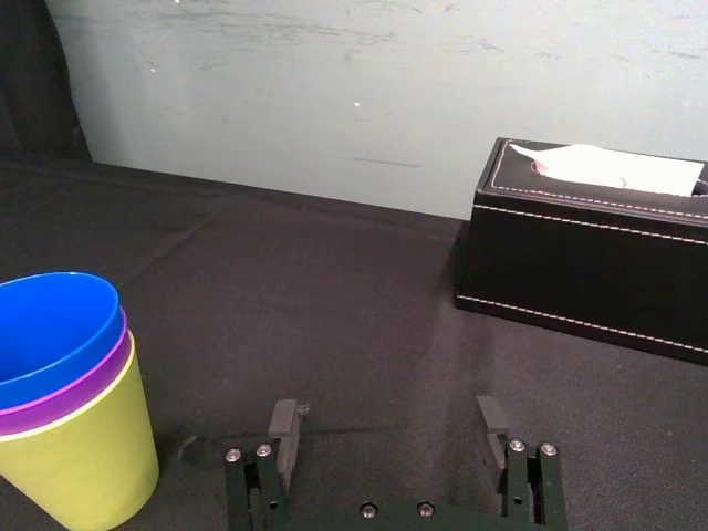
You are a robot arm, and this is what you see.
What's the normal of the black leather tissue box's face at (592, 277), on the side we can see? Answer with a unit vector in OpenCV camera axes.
x=-0.37, y=0.52, z=-0.77
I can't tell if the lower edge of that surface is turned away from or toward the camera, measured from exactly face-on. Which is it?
Away.
